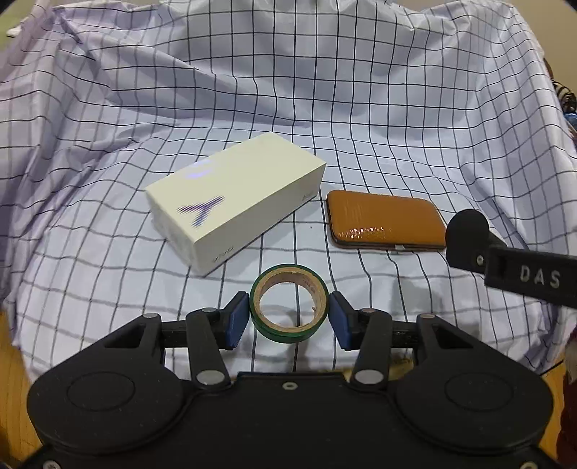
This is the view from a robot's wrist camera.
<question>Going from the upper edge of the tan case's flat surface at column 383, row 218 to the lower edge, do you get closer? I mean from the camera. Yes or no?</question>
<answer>yes</answer>
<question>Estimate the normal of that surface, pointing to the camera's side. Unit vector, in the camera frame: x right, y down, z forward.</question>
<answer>[0.06, -0.61, -0.79]</answer>
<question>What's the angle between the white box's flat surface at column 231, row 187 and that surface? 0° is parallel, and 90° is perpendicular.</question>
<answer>5 deg</answer>
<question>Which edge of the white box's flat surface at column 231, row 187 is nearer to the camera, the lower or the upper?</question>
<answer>the lower edge</answer>
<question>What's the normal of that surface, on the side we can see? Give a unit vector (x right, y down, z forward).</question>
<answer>[0.15, -0.64, -0.75]</answer>
